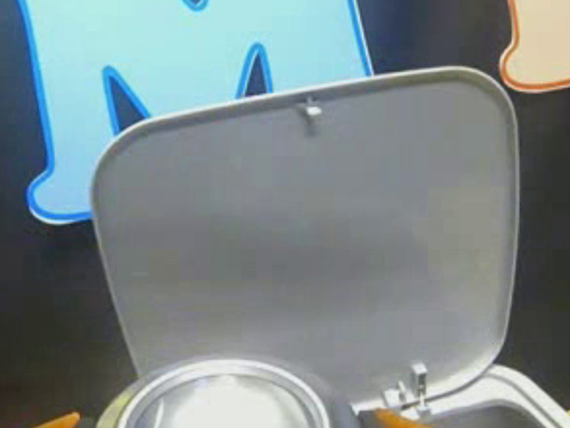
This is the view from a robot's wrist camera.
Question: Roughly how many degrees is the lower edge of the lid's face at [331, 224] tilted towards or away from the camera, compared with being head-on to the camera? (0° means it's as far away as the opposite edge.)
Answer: Away by 25°

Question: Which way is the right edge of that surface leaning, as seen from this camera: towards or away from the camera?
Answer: Away

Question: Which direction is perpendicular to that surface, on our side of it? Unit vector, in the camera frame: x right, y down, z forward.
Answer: (0.22, 0.39, -0.89)

